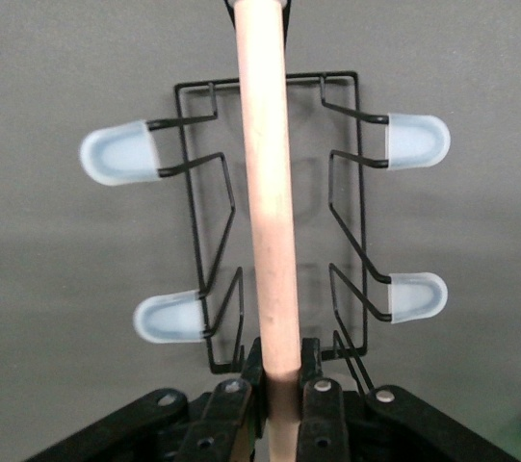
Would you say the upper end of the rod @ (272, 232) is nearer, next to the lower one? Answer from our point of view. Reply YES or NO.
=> YES
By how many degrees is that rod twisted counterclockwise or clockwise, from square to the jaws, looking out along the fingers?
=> Counterclockwise by 1°.
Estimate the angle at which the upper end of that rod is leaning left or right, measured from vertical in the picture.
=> Left by 4°.
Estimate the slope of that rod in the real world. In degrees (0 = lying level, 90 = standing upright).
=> 1°.
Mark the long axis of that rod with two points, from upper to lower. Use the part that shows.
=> (258, 0) and (287, 461)
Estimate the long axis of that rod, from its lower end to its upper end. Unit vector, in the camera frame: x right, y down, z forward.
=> x=-0.07, y=-0.97, z=-0.21
